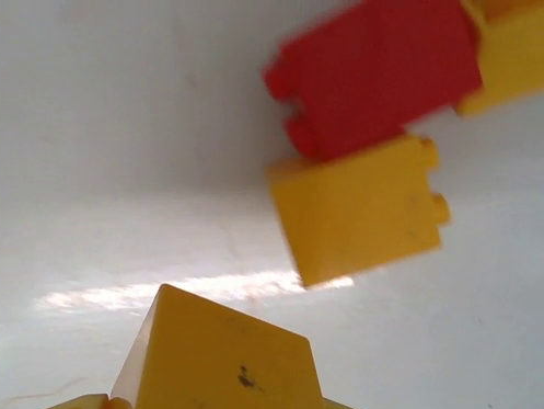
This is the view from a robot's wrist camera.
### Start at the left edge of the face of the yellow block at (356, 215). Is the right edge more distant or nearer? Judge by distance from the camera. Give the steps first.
Normal (right, down, forward): (0.08, 0.25, -0.97)
Result: More distant

